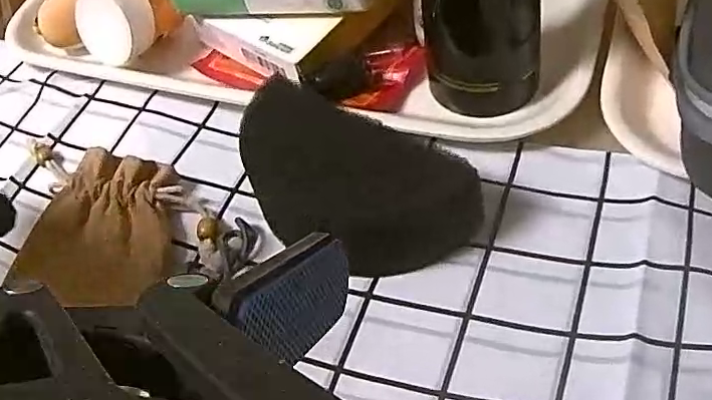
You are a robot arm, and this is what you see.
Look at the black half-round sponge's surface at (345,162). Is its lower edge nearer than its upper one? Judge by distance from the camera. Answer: yes
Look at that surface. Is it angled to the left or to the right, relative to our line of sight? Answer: to the left
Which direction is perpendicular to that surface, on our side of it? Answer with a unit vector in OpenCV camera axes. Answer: (-0.25, -0.48, -0.84)
